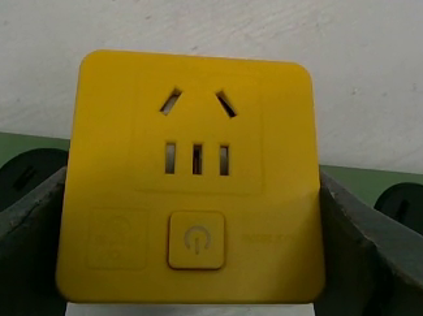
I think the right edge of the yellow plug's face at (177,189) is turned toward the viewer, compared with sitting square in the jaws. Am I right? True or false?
false
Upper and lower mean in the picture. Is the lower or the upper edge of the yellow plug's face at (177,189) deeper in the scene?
the upper edge
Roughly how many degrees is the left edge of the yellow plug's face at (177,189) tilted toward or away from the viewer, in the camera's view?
5° toward the viewer
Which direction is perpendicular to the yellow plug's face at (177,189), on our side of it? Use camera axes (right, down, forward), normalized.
x=0.14, y=-0.31, z=-0.94
